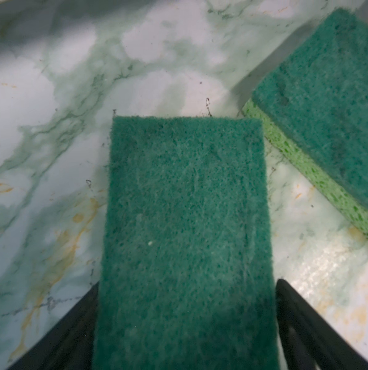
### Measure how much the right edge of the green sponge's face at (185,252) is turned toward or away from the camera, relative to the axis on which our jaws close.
0 deg.

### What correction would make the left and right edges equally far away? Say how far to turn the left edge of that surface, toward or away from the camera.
0 deg.

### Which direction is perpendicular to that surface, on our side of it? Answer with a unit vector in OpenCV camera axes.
x=-0.01, y=-0.15, z=-0.99

